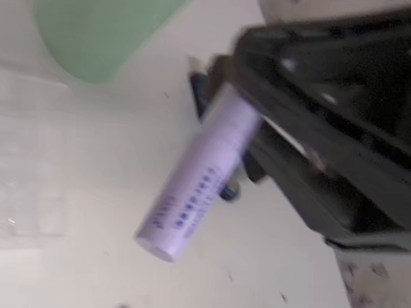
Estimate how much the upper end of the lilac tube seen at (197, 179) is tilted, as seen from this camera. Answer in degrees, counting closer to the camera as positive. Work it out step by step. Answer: Ends: upper (247, 92); lower (154, 255)
Axis, lower to upper (right, down, forward): (0.43, -0.78, 0.46)
Result: -25
